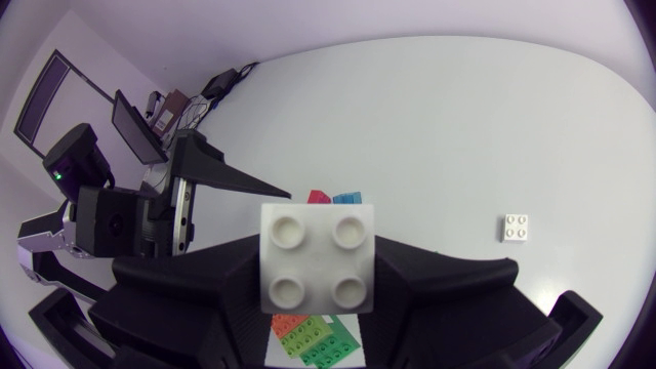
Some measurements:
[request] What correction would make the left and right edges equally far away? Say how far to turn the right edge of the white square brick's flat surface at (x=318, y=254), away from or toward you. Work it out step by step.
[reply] Normal (right, down, forward): (0.05, -0.14, -0.99)
Result: turn it toward me by 1°
